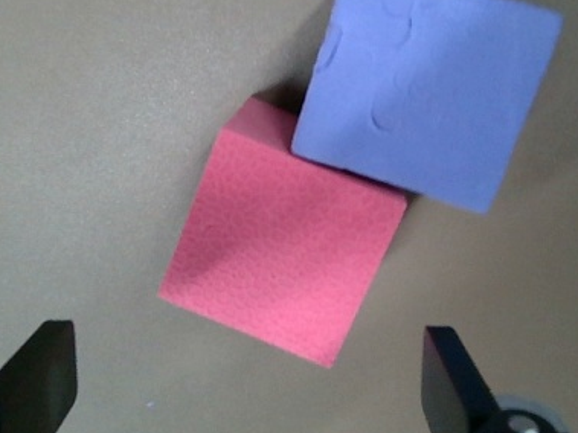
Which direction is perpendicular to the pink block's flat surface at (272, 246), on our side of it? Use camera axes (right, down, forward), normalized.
(-0.10, 0.35, -0.93)
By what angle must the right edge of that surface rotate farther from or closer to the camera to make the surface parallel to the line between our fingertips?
Turn it farther from the camera by 6 degrees
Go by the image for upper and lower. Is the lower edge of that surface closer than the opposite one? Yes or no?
No
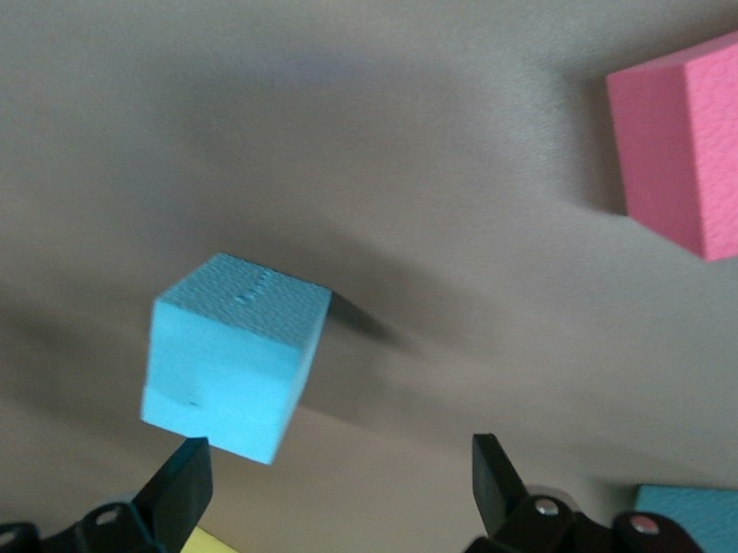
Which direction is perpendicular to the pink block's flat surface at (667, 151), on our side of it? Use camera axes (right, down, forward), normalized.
(-0.94, 0.28, 0.21)
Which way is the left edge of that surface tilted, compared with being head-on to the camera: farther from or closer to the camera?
Farther from the camera
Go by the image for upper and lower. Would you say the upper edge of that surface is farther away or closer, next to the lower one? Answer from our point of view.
Closer
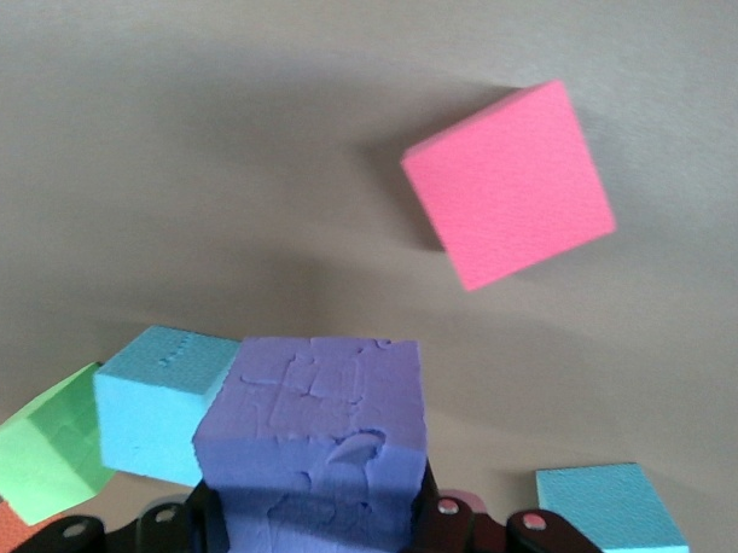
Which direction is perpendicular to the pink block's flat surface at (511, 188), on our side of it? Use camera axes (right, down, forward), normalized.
(-0.11, 0.33, -0.94)
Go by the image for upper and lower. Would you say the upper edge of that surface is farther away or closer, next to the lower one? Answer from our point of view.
Closer
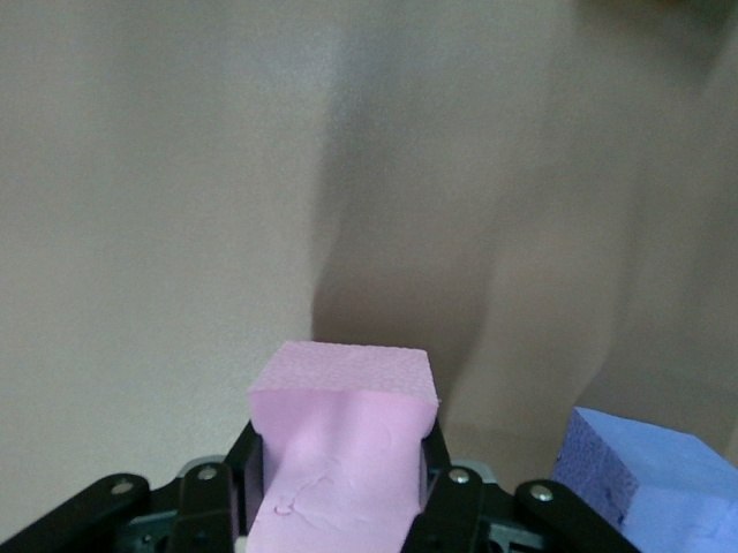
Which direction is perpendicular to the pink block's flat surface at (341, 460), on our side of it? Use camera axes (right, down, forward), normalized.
(-0.02, 0.11, -0.99)
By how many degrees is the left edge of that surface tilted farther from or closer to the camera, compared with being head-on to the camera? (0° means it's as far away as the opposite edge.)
Farther from the camera by 5 degrees
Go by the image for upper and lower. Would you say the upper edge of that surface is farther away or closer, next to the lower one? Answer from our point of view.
Closer
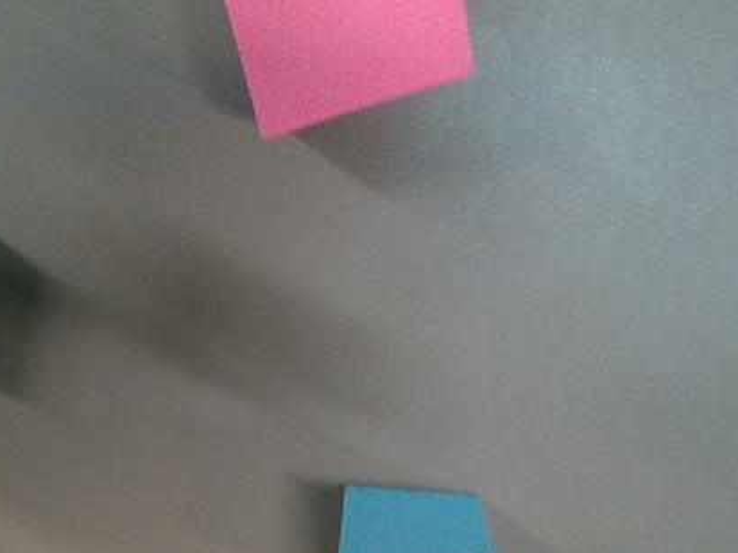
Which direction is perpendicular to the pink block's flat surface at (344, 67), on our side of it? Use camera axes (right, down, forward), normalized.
(-0.03, 0.24, -0.97)
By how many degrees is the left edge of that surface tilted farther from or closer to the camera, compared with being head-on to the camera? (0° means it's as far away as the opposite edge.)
Farther from the camera by 4 degrees
